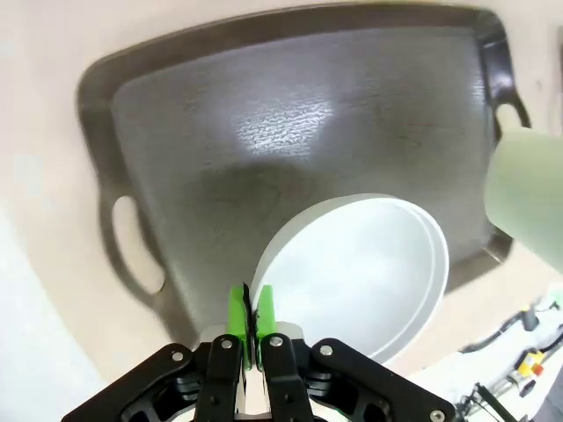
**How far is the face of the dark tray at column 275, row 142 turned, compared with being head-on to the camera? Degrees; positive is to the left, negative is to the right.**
-10

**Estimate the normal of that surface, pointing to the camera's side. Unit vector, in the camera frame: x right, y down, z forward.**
(0.20, 0.31, -0.93)

